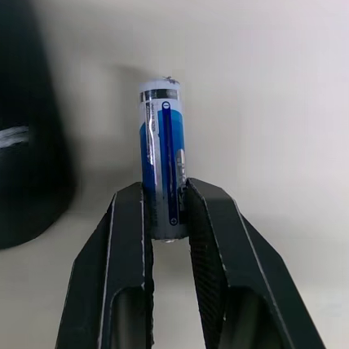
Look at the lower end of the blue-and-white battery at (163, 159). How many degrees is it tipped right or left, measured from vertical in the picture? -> 2 degrees right
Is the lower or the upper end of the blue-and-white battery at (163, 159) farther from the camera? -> Upper
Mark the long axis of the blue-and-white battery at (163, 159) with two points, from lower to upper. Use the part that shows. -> (165, 240) and (160, 78)
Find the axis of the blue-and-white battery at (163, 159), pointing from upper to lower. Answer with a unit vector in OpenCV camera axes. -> x=0.03, y=0.99, z=-0.11
